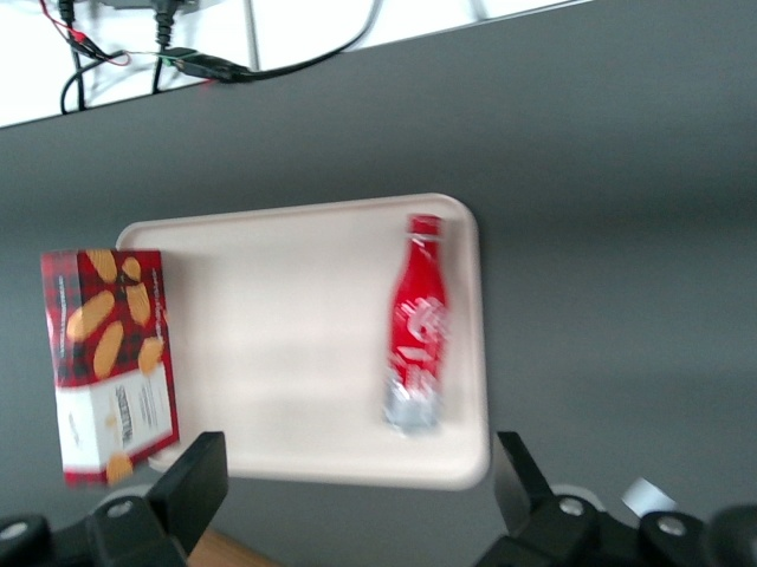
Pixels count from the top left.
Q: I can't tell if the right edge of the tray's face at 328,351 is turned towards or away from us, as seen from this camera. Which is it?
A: Towards.
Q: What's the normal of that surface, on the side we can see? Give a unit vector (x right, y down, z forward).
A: (-0.26, 0.02, -0.96)
